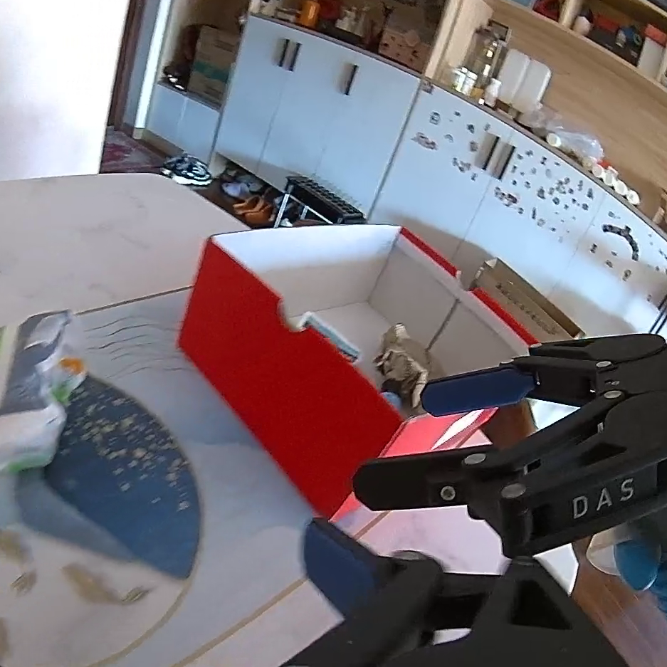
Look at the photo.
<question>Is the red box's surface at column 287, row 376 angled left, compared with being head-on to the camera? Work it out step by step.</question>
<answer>Normal (right, down, forward): (-0.62, 0.16, -0.77)
Result: Yes</answer>
